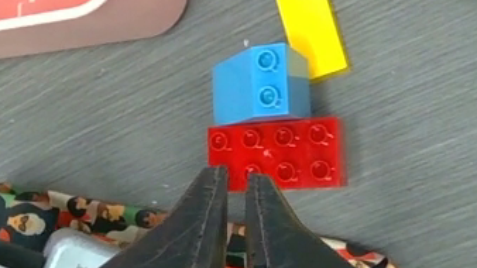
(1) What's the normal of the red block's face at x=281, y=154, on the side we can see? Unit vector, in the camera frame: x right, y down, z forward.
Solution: [-0.38, -0.06, -0.92]
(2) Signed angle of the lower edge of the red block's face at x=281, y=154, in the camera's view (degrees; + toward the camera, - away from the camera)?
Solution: 2
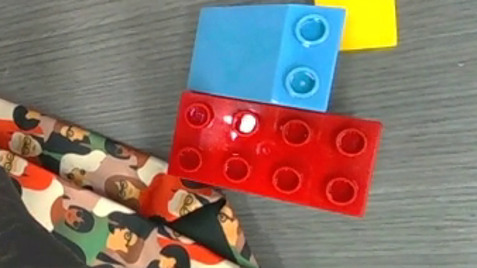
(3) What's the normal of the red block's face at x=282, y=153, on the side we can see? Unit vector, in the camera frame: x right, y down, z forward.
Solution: [-0.11, 0.05, -0.99]
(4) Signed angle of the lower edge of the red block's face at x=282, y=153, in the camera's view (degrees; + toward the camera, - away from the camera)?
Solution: -4
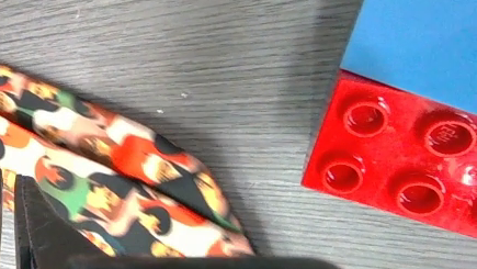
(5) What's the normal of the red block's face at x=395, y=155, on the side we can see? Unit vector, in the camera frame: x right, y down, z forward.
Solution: [-0.22, 0.30, -0.93]
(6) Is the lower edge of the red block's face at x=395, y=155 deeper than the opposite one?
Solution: Yes.
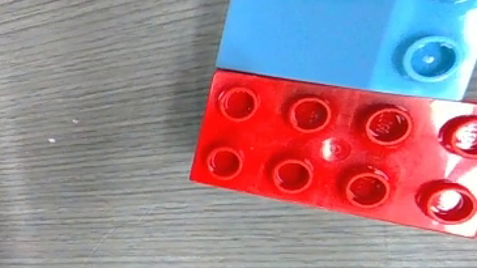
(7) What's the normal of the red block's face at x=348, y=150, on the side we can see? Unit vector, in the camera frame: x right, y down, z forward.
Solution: [-0.04, 0.14, -0.99]
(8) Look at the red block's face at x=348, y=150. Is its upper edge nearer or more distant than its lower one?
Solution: Nearer.
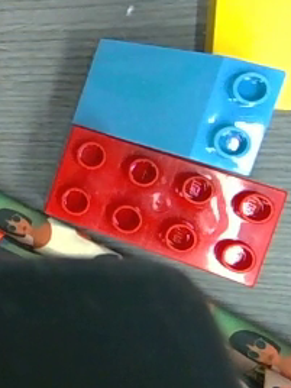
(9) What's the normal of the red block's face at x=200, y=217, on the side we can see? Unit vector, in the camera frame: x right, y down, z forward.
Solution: [0.17, 0.17, -0.97]
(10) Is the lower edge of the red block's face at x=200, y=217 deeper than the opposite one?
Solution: Yes.
